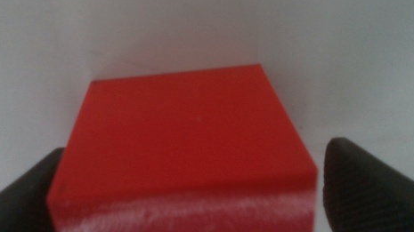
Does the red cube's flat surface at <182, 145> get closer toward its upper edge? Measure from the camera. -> no
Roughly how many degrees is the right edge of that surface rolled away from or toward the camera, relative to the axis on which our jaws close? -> 0 degrees
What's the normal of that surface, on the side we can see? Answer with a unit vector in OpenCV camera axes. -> x=-0.02, y=-0.81, z=-0.59
